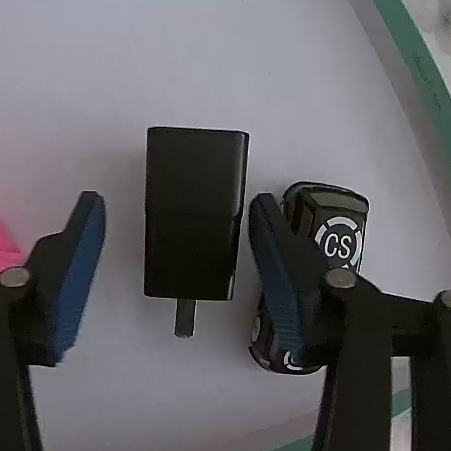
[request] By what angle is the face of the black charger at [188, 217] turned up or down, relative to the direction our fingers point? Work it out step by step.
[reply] Normal (right, down, forward): [0.11, 0.13, -0.98]
Fingers: [-0.12, -0.55, 0.83]
Result: 26 deg up.
